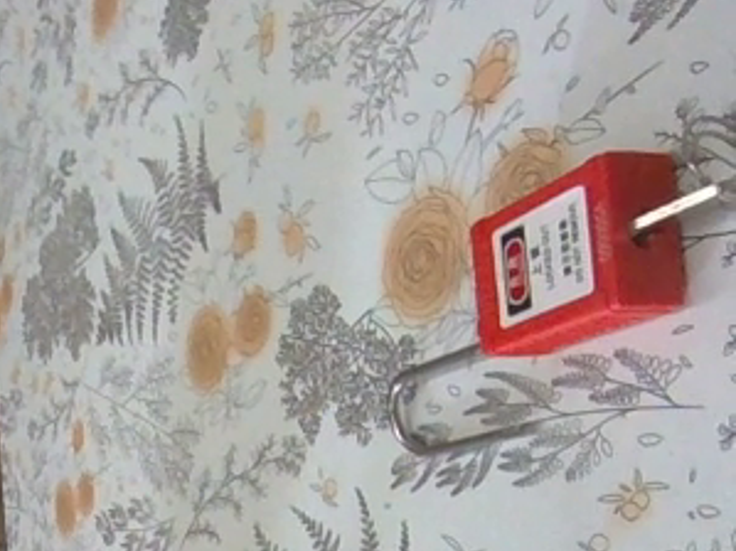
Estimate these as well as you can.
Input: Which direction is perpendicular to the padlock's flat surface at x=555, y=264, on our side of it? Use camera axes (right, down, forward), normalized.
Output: x=-0.81, y=-0.05, z=-0.59
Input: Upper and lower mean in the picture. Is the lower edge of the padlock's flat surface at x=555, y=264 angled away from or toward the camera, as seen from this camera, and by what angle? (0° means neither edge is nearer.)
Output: toward the camera by 6°
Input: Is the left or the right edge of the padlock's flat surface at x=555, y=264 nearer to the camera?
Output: the right edge
